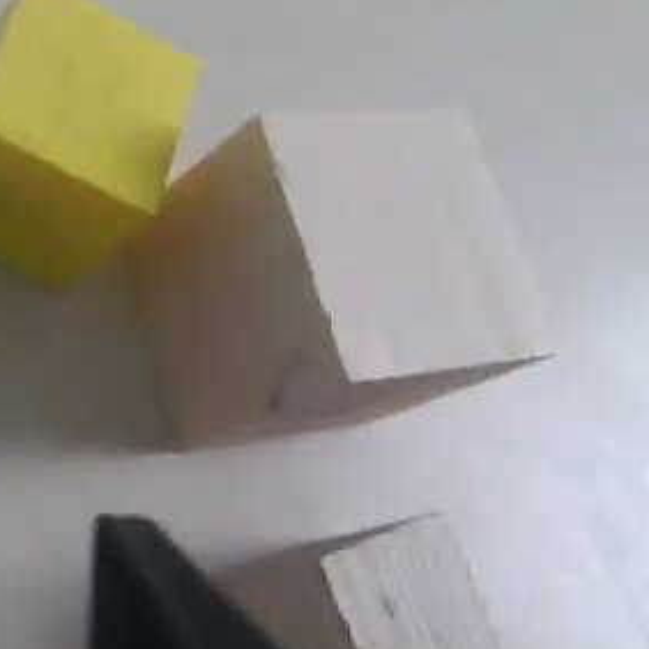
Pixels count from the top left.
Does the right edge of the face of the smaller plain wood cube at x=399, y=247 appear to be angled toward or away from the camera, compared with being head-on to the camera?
Away.
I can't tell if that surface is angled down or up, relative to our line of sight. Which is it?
Up.
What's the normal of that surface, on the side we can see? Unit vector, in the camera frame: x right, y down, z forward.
(0.61, -0.38, -0.70)
